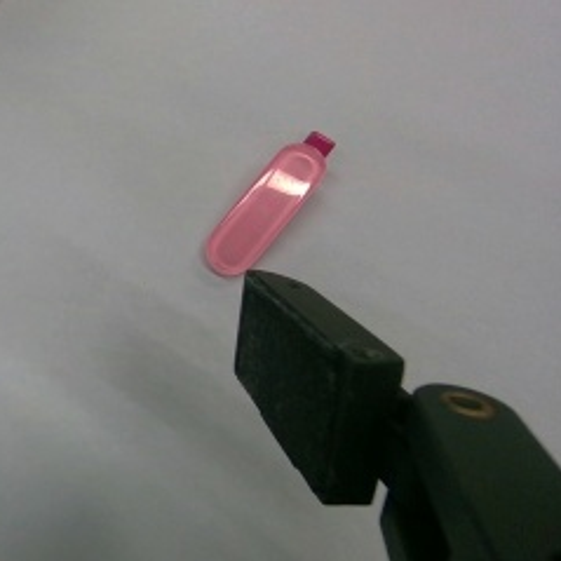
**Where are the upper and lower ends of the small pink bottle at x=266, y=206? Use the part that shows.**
x=323, y=135 and x=215, y=271

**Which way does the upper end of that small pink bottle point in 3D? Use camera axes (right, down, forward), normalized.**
x=0.56, y=-0.77, z=0.30

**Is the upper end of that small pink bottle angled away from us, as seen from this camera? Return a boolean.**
true

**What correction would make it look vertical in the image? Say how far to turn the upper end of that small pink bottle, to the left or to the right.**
turn it 38° to the left

